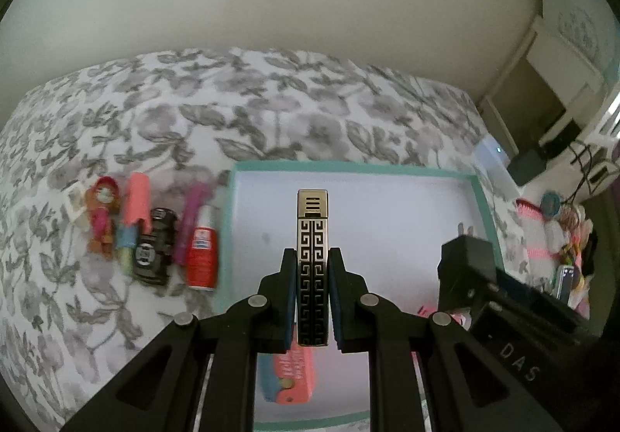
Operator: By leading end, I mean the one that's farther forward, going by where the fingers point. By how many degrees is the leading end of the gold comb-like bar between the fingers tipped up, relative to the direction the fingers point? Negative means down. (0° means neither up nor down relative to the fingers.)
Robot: 56
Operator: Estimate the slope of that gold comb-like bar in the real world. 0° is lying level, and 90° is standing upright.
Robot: 8 degrees
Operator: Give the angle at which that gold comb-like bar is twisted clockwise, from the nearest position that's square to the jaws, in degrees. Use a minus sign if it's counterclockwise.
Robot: -1
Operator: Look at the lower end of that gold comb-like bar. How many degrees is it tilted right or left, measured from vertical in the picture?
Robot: right by 1 degree
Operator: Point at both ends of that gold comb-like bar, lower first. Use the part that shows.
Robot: (314,345) and (311,189)
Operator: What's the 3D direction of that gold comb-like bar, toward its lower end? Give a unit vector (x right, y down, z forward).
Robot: x=0.02, y=0.97, z=-0.24
